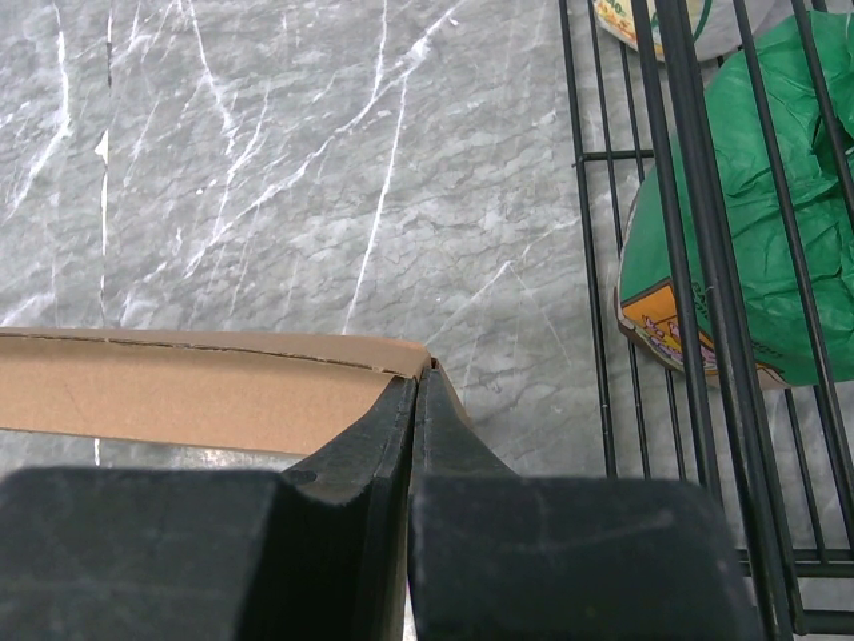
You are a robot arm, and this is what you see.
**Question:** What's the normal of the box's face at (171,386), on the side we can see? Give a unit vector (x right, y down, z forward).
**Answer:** [-0.14, 0.07, -0.99]

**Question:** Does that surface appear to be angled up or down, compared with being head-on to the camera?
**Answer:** down

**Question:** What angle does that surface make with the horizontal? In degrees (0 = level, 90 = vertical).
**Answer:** 20 degrees

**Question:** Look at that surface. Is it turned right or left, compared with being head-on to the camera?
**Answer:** left

